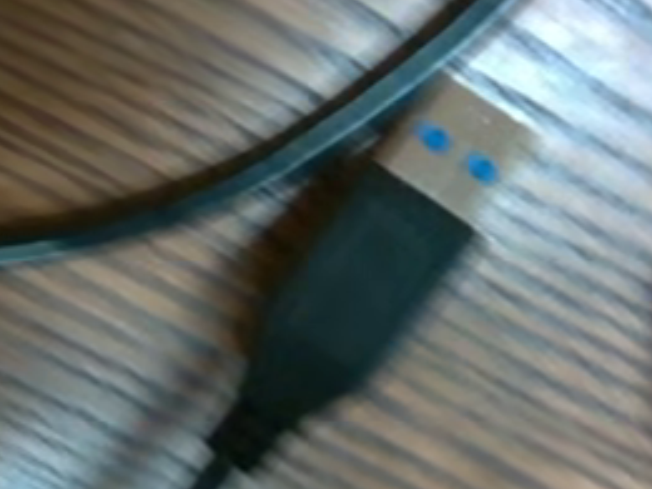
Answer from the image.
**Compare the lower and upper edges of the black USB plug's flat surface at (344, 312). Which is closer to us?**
Upper

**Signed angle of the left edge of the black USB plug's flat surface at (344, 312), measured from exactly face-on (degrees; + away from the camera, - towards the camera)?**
-8

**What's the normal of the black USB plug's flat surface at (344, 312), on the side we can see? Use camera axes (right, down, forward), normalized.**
(0.11, 0.16, -0.98)

